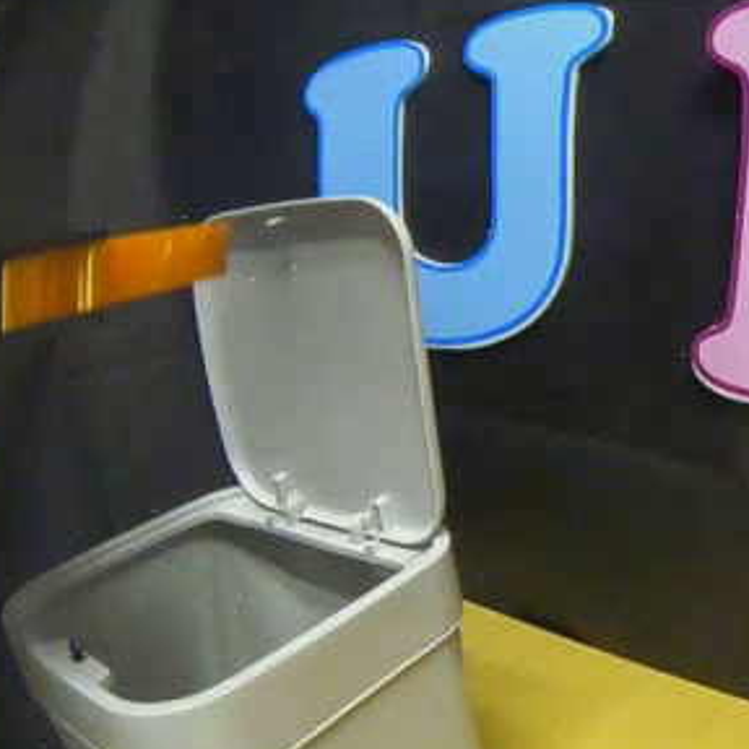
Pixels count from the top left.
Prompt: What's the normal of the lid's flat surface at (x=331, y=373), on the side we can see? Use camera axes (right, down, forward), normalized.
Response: (-0.70, 0.28, -0.66)

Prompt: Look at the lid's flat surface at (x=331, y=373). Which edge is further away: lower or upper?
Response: lower

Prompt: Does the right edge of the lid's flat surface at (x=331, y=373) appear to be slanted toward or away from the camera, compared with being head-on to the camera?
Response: toward

